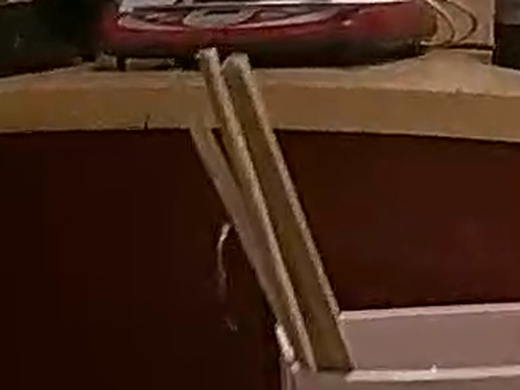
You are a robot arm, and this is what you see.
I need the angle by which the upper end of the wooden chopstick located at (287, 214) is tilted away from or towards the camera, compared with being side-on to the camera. 27 deg towards.
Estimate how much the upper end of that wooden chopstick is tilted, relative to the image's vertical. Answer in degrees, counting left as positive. 18
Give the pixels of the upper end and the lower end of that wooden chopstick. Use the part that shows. (235, 55) and (340, 374)
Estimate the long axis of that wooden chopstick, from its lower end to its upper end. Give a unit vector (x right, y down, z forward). (-0.29, -0.86, -0.41)
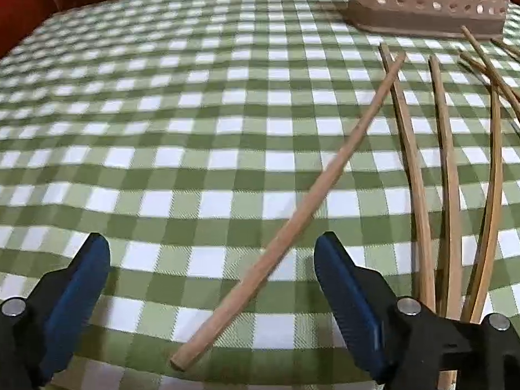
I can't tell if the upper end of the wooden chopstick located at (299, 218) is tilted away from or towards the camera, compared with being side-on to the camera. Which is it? Away.
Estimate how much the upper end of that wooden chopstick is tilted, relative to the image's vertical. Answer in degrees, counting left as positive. -36
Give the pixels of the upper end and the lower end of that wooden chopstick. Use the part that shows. (403, 54) and (176, 368)
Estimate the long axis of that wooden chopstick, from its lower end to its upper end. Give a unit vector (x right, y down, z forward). (0.56, -0.65, 0.51)
